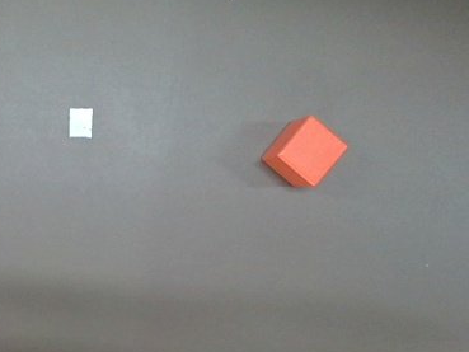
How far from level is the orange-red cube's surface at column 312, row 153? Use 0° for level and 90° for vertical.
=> 1°
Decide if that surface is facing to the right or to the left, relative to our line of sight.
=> to the right
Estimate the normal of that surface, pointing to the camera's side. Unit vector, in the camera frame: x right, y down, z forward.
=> (0.27, 0.01, -0.96)
